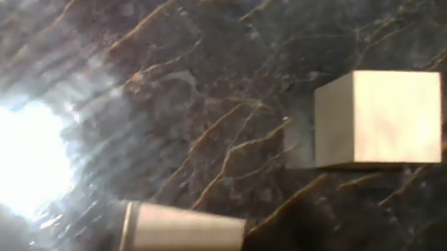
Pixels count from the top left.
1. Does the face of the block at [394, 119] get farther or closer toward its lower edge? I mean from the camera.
Closer
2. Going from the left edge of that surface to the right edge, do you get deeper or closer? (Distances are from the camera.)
Deeper
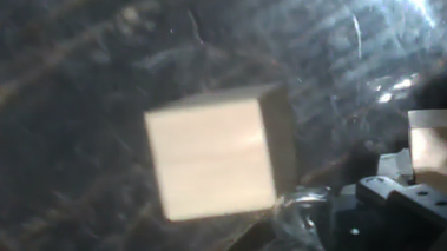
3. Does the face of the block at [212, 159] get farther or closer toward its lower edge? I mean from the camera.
Farther
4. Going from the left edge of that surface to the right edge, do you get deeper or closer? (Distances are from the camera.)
Closer
